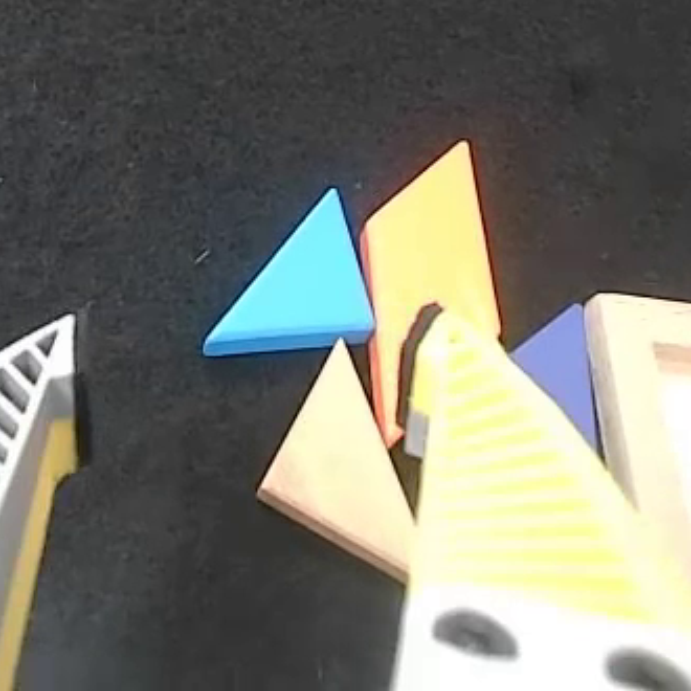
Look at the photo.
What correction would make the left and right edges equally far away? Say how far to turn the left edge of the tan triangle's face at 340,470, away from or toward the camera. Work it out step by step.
Normal (right, down, forward): x=0.25, y=-0.33, z=-0.91
Result: Turn it away from the camera by 15°.
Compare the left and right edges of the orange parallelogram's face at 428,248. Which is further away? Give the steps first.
Normal (right, down, forward): x=0.25, y=-0.36, z=-0.90
Result: The right edge.
